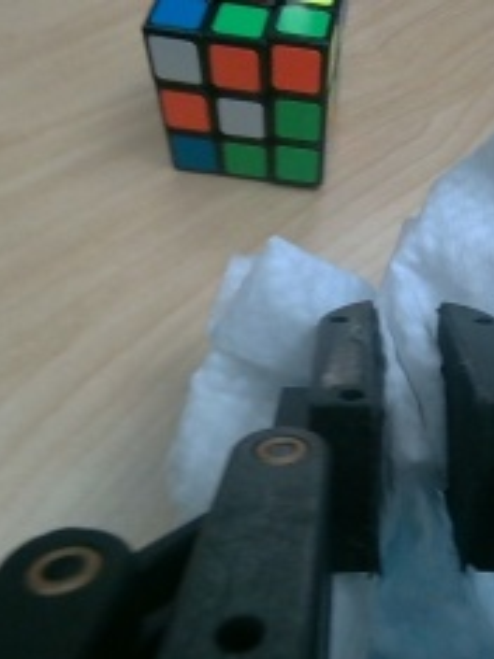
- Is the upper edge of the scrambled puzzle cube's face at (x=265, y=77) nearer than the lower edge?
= yes
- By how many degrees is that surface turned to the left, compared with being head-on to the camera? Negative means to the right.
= 13
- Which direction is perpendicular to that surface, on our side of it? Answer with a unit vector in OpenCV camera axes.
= [-0.19, 0.83, -0.53]
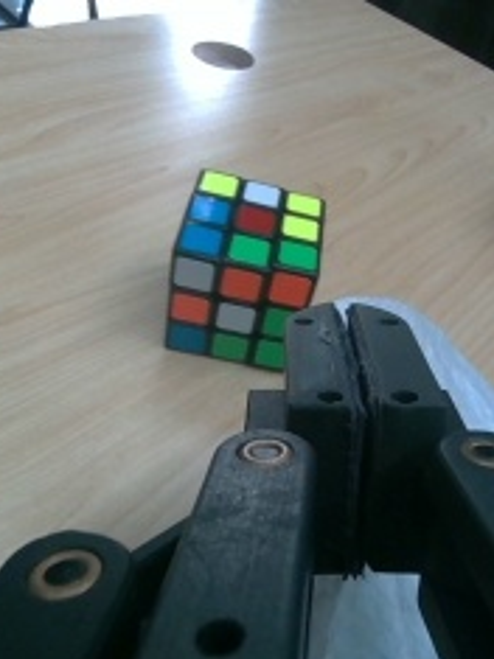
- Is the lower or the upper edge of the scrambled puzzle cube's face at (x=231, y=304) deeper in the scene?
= the lower edge
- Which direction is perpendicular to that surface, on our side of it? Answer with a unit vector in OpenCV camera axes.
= [-0.12, 0.70, -0.70]
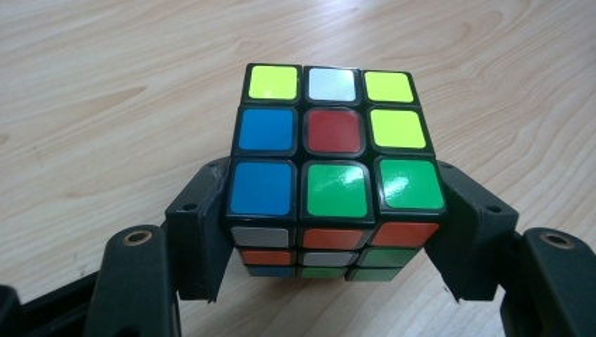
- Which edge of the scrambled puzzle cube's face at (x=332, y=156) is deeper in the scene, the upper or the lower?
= the upper edge
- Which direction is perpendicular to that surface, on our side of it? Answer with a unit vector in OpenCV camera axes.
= [0.02, -0.49, -0.87]
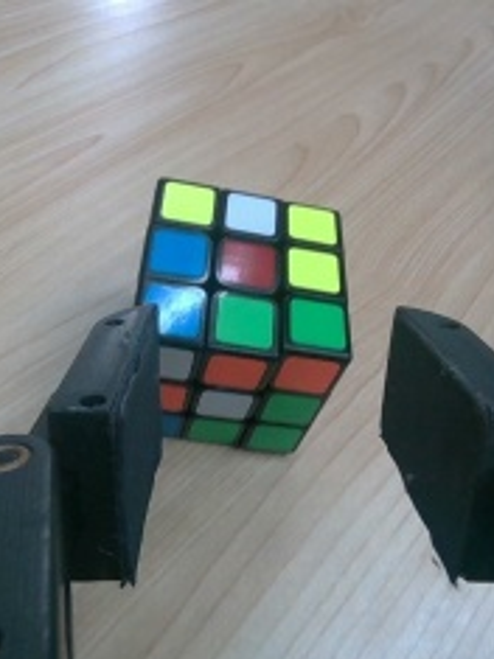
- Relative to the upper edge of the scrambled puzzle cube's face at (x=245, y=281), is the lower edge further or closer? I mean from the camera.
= closer
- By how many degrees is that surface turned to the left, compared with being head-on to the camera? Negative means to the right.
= -14
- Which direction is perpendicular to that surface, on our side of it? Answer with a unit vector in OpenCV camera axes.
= [0.20, -0.55, -0.81]
